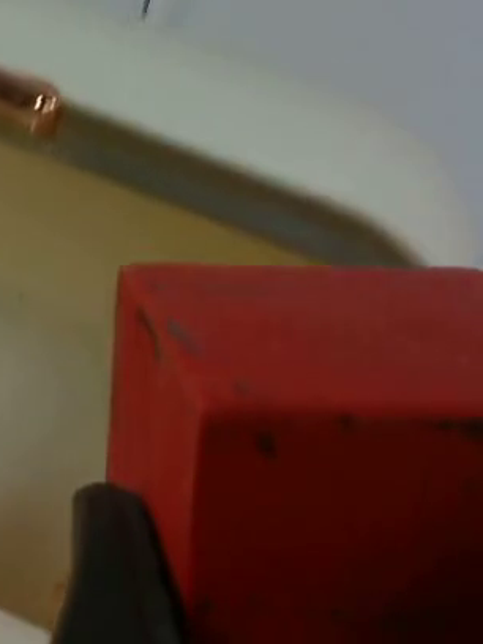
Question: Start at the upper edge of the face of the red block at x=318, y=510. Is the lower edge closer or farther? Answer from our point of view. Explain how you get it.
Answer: Normal (right, down, forward): x=0.20, y=0.30, z=-0.93
Result: Farther.

